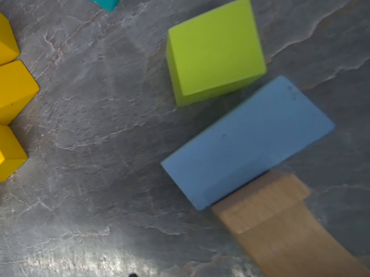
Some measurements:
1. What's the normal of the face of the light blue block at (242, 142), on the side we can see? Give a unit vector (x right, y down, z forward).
x=0.10, y=-0.03, z=-0.99
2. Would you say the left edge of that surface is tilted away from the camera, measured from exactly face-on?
no
